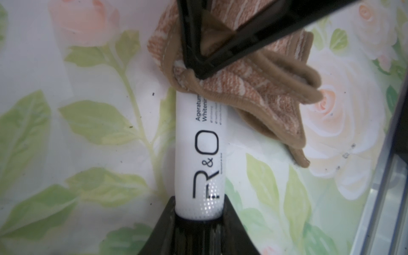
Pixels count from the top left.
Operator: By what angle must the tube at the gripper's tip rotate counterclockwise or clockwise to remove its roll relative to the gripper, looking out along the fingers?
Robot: turn it 1° counterclockwise
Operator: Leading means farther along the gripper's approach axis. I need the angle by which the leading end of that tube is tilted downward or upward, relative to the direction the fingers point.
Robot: 48° upward
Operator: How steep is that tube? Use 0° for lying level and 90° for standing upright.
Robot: 5°
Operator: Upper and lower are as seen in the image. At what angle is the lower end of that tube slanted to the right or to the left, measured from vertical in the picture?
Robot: 0°
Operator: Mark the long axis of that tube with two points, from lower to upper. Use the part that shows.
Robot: <203, 220> and <204, 92>
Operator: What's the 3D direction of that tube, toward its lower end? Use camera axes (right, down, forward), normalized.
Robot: (-0.01, 0.97, -0.25)
